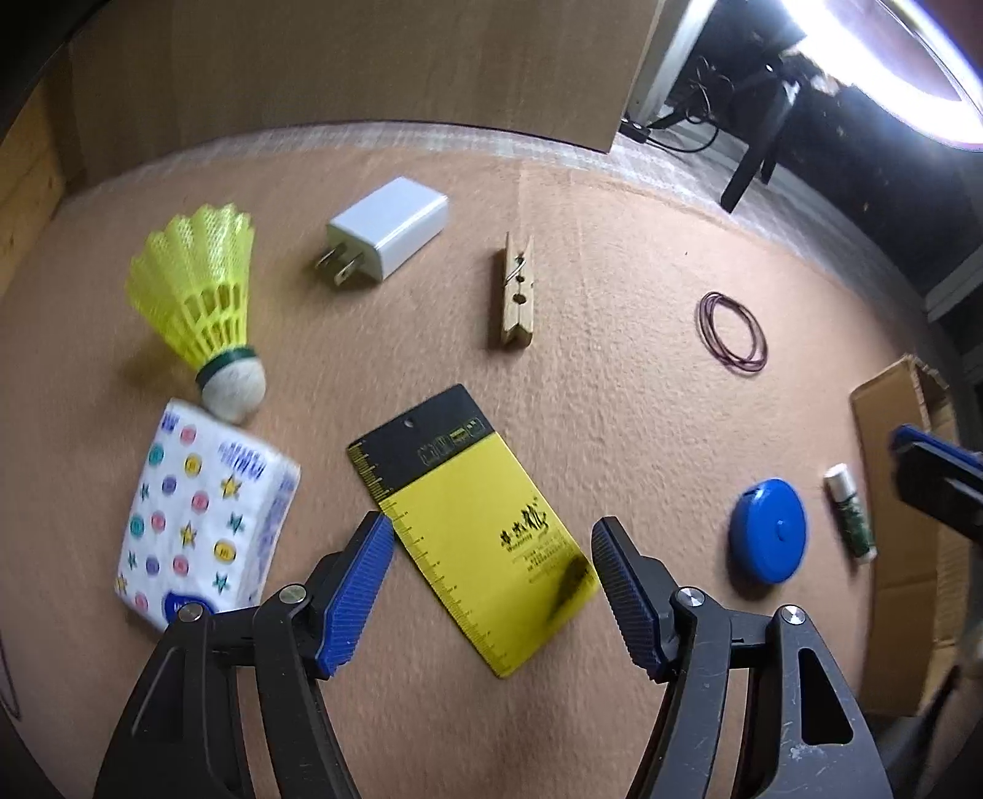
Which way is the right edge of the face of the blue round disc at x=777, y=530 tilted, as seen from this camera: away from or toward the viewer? away
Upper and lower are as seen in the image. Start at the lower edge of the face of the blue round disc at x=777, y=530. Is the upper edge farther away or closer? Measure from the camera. farther away
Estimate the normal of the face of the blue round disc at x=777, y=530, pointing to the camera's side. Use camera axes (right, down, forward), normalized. x=0.14, y=-0.38, z=-0.91
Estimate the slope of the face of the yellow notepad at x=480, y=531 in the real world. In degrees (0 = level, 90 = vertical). 0°
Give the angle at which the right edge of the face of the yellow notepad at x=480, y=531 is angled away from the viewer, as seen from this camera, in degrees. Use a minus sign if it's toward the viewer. 7
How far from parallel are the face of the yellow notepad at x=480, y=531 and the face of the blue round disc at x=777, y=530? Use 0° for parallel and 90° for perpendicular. 1°
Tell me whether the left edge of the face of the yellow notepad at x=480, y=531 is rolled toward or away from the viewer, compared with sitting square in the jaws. toward
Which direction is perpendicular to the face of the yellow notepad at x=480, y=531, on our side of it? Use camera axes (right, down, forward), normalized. x=0.15, y=-0.39, z=-0.91
